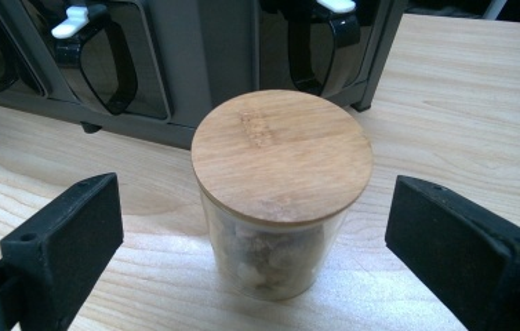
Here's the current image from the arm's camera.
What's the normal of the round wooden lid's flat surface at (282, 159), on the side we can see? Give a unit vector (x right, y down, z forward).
(0.03, -0.63, -0.78)
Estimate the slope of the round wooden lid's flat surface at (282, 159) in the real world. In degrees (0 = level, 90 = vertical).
2 degrees
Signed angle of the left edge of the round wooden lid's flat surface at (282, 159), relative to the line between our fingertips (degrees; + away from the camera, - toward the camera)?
4
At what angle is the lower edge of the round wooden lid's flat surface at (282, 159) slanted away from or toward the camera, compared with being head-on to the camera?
toward the camera by 40 degrees
